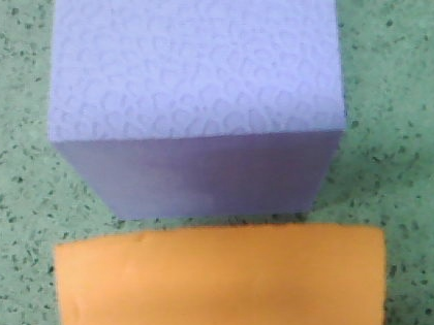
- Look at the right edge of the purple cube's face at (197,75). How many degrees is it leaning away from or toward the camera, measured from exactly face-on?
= Toward by 7 deg
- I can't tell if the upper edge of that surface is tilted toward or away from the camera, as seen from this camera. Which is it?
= Away
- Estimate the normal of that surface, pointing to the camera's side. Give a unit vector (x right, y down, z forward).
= (-0.07, -0.37, -0.93)
